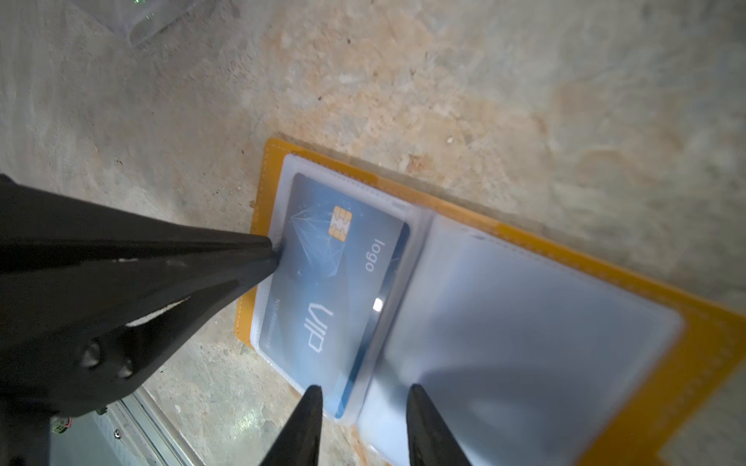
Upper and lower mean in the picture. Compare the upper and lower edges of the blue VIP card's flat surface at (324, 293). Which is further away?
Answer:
lower
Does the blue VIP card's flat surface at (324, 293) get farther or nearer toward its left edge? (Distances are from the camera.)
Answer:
farther
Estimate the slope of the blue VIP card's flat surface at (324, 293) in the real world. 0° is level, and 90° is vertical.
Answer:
2°
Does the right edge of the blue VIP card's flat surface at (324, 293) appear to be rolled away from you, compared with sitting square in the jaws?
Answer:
no
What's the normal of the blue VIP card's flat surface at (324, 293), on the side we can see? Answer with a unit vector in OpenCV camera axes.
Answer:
(-0.45, 0.08, -0.89)
